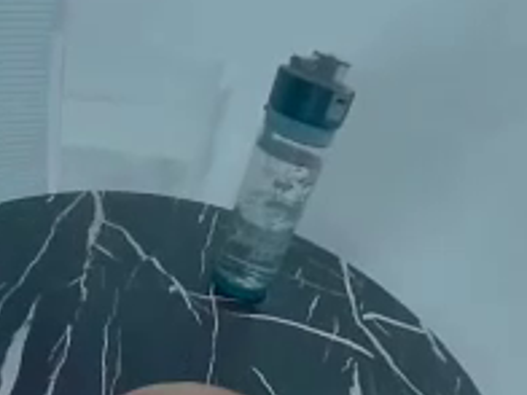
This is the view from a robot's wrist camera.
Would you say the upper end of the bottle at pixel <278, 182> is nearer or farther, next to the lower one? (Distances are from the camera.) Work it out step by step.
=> Ends: upper <324, 54>; lower <236, 300>
Axis, lower to upper (right, down, forward): x=0.30, y=-0.88, z=-0.36
Result: Nearer.
